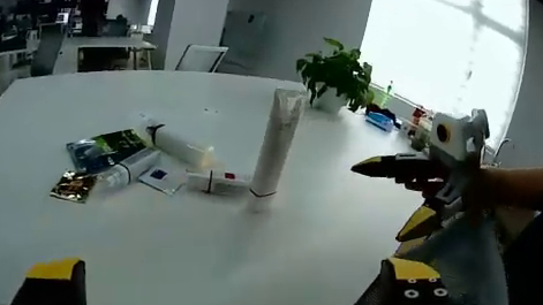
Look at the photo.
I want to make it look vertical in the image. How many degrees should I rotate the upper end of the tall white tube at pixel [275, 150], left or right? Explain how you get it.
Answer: Ends: upper [292, 89]; lower [255, 210]
Result: Turn it 17 degrees left
